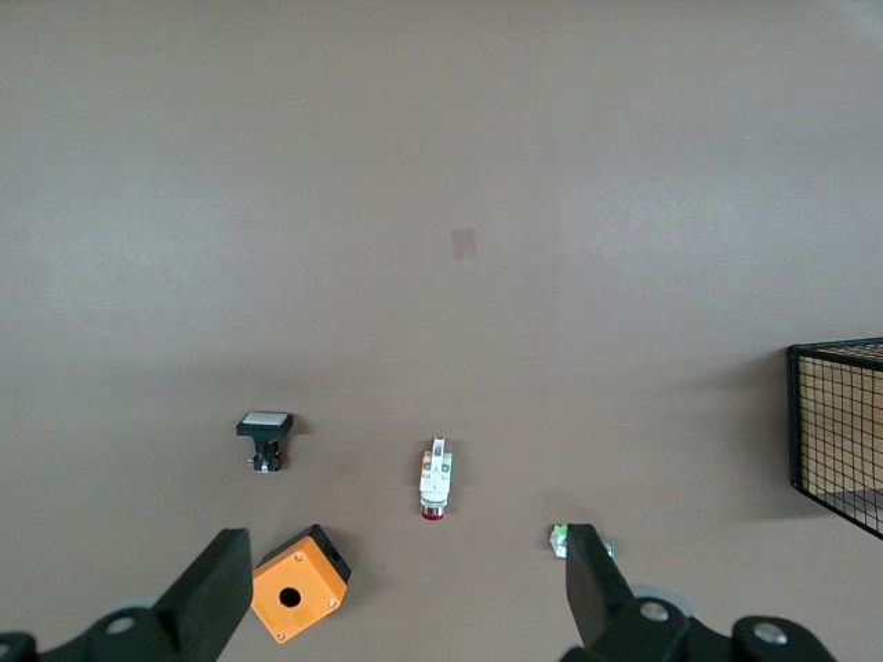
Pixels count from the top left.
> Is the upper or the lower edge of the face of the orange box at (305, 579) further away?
lower
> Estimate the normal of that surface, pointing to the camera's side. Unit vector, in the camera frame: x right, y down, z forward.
(-0.05, 0.09, -0.99)
